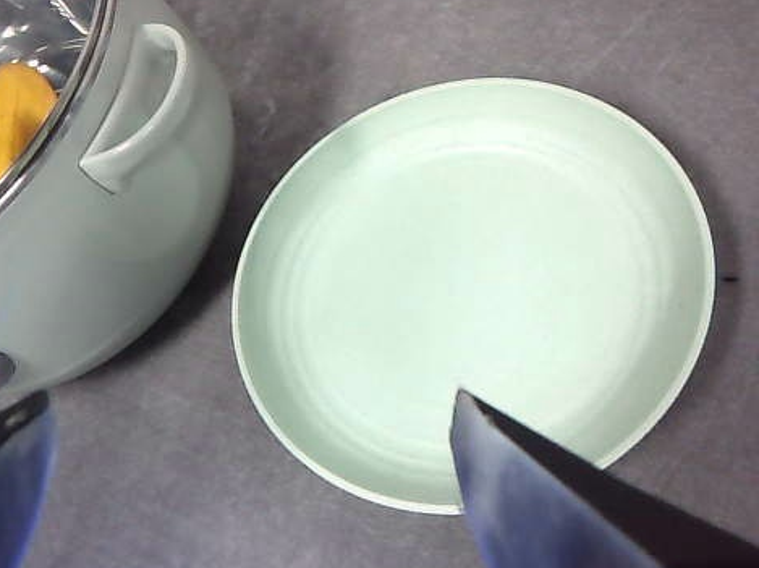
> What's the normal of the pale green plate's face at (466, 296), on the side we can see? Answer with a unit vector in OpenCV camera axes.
x=-0.30, y=-0.37, z=-0.88
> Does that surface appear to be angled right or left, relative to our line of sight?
left
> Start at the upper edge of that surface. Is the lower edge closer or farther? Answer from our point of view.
closer
